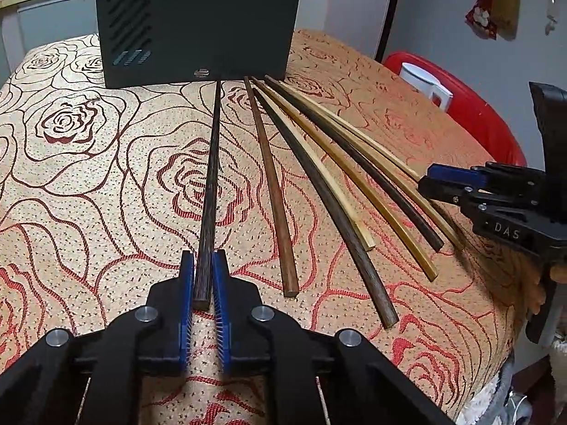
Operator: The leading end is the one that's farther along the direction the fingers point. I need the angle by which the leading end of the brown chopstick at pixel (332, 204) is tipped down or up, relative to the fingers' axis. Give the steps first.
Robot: Ends: upper (255, 90); lower (392, 326)
Axis, lower to upper (right, down, forward): [-0.35, -0.75, 0.55]
Fingers: [-0.29, -0.34, 0.90]
Result: 30° up
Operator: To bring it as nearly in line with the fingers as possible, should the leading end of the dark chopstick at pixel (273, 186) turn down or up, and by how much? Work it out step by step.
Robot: Ends: upper (246, 77); lower (293, 297)
Axis, lower to upper (right, down, forward): [-0.16, -0.76, 0.64]
Fingers: [-0.29, -0.34, 0.90]
Result: turn it 29° down
